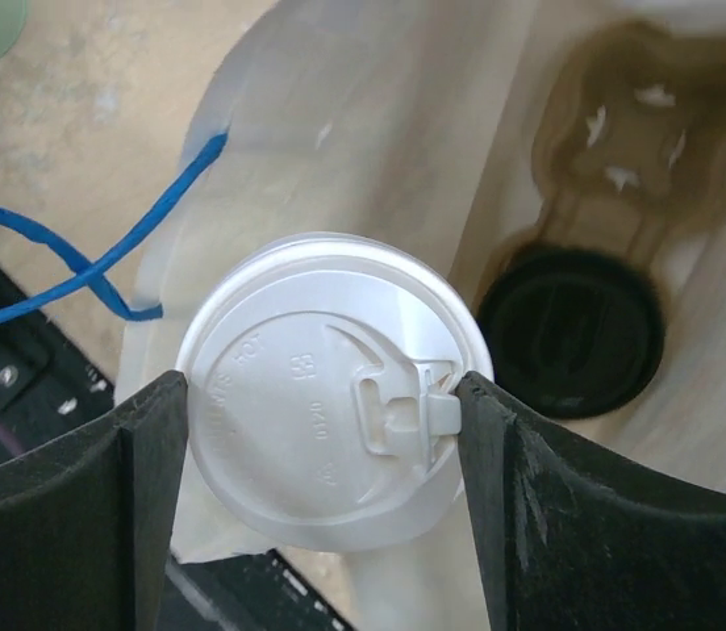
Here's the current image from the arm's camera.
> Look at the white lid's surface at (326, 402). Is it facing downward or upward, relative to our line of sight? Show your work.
Normal (right, down, forward): (-0.03, 0.26, -0.97)
Result: Downward
